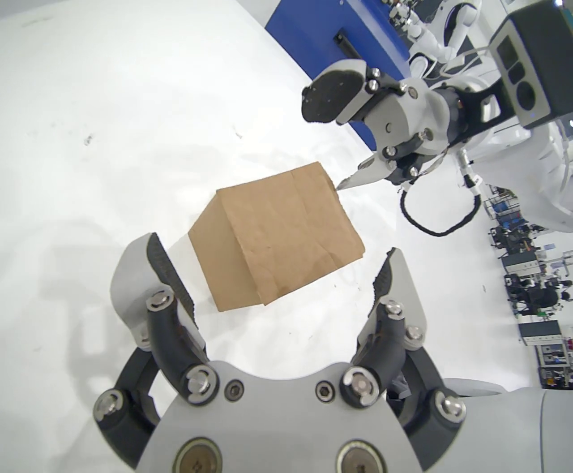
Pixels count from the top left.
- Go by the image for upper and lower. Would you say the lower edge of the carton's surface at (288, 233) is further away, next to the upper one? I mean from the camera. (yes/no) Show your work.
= Normal (right, down, forward): (0.30, -0.28, -0.91)
Result: No.
